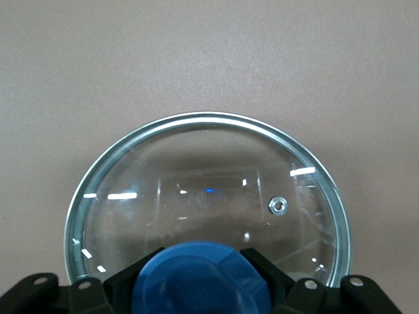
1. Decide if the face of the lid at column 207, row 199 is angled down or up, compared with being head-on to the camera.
down
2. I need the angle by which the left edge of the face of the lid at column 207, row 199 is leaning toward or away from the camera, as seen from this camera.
away by 3°
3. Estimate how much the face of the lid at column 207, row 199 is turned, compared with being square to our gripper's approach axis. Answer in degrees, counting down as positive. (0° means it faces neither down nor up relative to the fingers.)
1
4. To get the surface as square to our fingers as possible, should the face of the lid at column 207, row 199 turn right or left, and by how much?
turn it left by 1°
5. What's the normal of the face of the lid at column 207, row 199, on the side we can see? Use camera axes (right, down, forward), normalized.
(-0.05, 0.13, -0.99)
